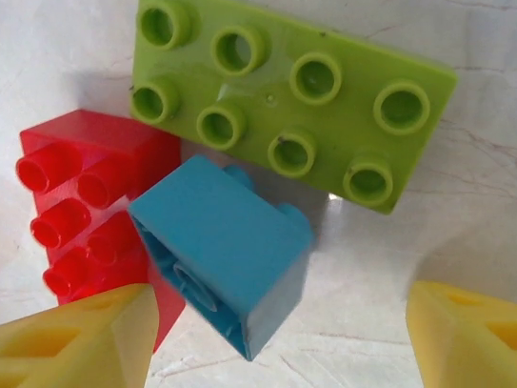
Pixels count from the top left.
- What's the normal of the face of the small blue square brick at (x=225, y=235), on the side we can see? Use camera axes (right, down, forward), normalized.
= x=0.11, y=-0.54, z=-0.83
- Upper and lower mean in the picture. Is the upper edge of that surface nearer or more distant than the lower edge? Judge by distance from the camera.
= More distant.
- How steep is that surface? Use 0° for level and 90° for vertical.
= 66 deg.
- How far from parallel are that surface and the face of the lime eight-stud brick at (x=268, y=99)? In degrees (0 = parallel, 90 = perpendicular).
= 65 deg.
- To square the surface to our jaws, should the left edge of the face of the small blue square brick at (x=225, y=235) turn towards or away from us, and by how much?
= Turn it away from us by 9 deg.
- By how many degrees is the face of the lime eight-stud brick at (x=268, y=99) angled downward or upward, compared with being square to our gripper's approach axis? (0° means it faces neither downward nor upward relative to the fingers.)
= Upward by 4 deg.
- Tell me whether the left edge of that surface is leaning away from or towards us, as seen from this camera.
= Away from us.
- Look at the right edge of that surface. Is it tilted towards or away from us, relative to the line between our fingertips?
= Towards us.
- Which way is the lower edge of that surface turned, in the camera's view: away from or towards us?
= Away from us.
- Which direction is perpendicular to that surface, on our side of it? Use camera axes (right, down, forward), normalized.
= x=-0.31, y=0.45, z=-0.84
